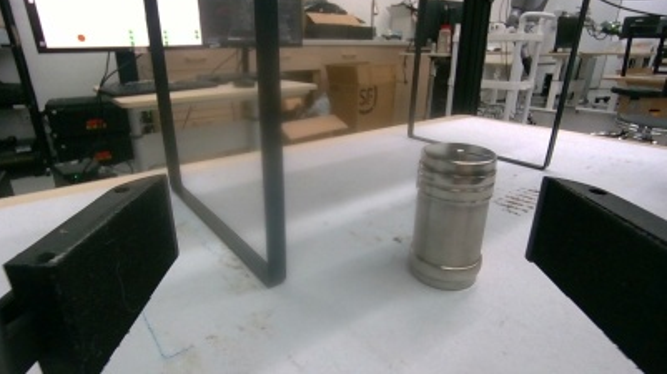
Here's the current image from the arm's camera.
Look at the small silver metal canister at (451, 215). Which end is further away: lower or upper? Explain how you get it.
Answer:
Ends: upper (458, 144); lower (443, 289)
Axis, lower to upper (right, down, forward): x=-0.02, y=-0.93, z=-0.38
Result: the lower end
